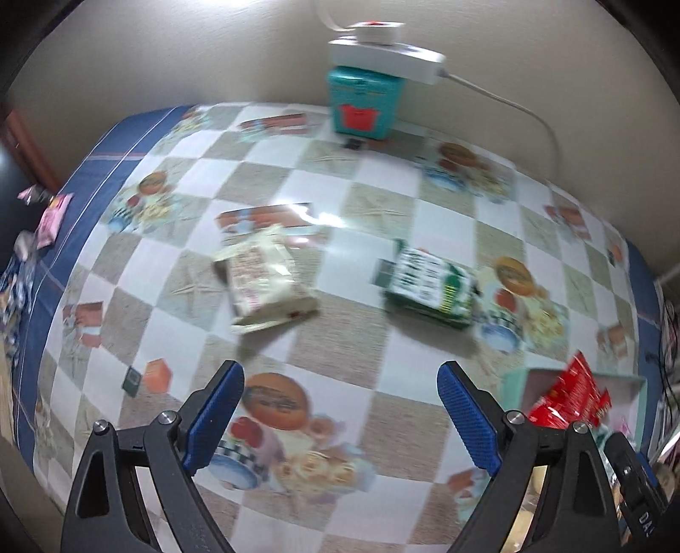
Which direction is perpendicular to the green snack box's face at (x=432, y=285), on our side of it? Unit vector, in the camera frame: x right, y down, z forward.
(-0.01, -0.38, -0.93)
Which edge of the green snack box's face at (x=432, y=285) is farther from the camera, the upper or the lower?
upper
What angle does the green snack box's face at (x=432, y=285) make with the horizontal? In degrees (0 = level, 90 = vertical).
4°
